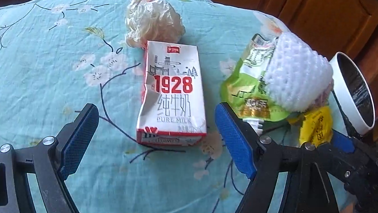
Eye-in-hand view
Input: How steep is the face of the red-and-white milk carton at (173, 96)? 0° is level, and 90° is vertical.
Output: 3°
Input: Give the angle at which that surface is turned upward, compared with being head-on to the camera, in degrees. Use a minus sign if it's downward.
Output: 27
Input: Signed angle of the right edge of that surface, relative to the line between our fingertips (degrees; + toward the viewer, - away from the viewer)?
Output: -3
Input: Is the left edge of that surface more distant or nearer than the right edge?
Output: nearer
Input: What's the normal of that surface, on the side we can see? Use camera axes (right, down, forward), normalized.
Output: [0.23, -0.39, -0.89]
